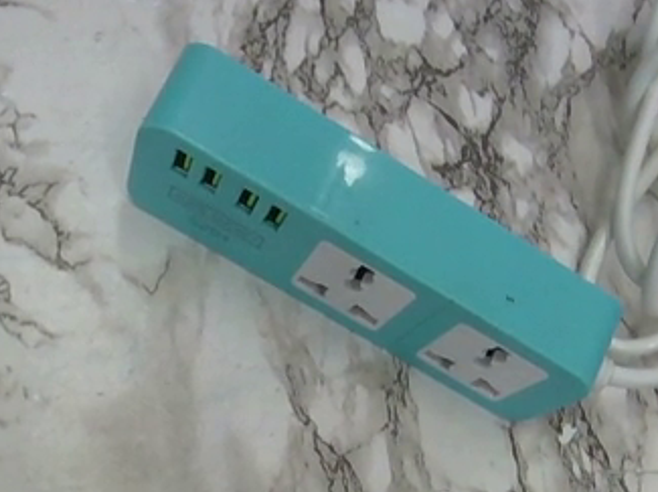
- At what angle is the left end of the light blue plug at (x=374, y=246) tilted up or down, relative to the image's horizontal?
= up by 31 deg
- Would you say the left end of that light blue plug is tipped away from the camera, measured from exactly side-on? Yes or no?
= no
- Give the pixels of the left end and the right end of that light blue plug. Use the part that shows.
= (x=149, y=110) and (x=595, y=382)
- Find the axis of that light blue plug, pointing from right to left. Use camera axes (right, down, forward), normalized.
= [-0.86, -0.51, -0.10]
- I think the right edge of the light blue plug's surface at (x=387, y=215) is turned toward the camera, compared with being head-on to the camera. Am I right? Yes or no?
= no
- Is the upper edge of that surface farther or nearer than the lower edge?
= farther
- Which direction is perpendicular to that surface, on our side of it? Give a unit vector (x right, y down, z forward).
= [0.33, -0.39, -0.86]
